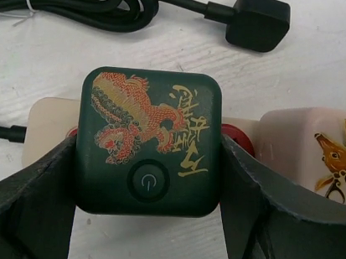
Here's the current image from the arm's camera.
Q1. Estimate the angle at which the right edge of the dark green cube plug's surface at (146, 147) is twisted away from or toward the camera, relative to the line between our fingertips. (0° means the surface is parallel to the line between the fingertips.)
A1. Away by 3°

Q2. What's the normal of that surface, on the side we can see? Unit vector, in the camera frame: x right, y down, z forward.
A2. (0.09, -0.04, -1.00)

